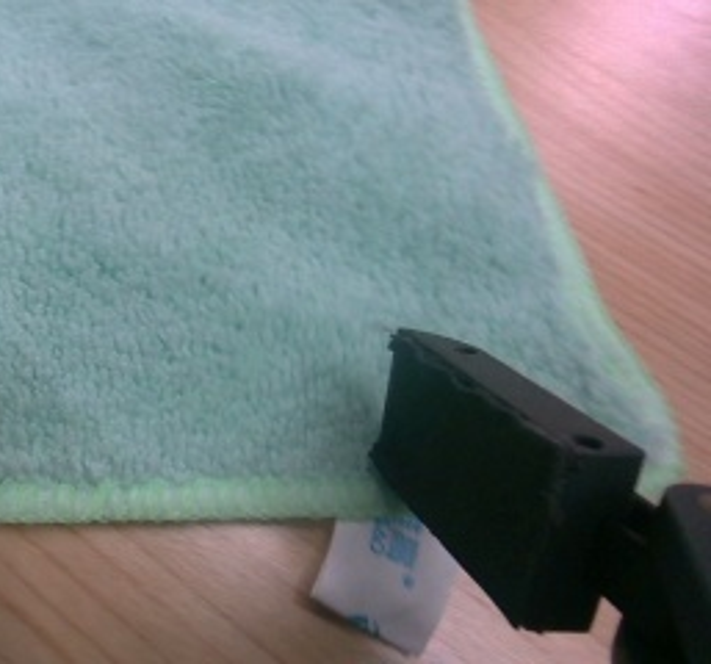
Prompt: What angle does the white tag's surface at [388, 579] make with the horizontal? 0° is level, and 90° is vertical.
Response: 1 degree

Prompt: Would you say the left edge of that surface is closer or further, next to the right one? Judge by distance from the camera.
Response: closer

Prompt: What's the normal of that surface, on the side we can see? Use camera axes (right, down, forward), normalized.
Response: (0.37, -0.37, -0.85)

